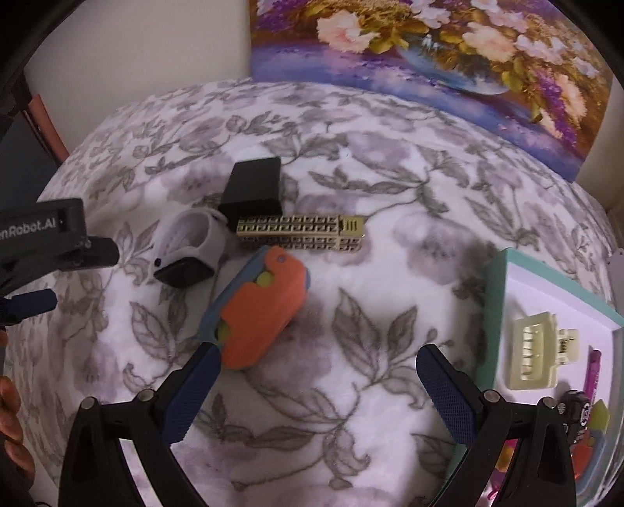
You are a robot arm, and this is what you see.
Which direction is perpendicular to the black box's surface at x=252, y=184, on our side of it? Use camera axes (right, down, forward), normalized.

[-0.05, -0.56, -0.83]

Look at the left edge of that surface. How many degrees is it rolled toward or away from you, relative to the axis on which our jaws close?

2 degrees away

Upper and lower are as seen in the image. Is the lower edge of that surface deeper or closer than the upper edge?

Closer

